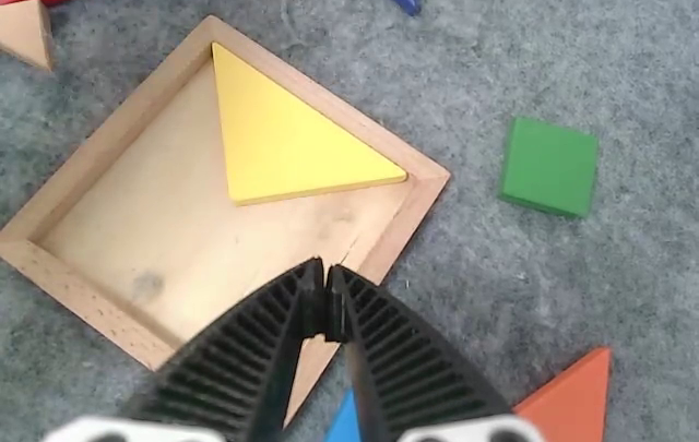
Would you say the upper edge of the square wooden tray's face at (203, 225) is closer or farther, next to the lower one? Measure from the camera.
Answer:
Farther.
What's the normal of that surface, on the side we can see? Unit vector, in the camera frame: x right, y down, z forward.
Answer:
(0.07, -0.23, -0.97)
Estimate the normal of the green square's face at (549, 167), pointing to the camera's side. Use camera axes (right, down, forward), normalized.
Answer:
(0.05, -0.23, -0.97)
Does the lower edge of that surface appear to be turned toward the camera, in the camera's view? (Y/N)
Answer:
Y
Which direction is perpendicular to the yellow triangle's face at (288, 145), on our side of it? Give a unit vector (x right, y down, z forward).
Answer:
(0.06, -0.23, -0.97)
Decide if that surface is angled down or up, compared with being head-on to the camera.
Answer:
Up.
